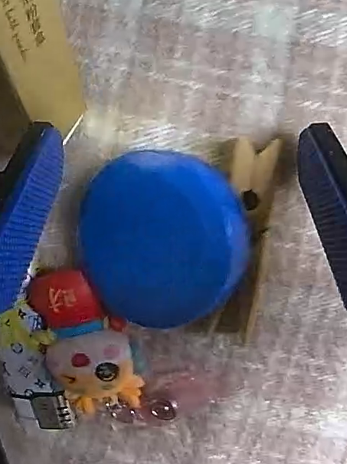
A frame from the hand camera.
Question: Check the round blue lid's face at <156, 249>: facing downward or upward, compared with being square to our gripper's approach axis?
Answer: up

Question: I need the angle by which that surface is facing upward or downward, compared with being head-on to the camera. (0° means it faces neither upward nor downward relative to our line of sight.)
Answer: down by 17°

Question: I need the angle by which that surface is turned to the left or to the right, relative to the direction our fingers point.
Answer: left by 18°

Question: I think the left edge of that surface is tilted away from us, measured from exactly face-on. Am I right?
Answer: yes

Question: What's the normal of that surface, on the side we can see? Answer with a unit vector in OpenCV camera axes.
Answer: [-0.29, 0.24, -0.93]

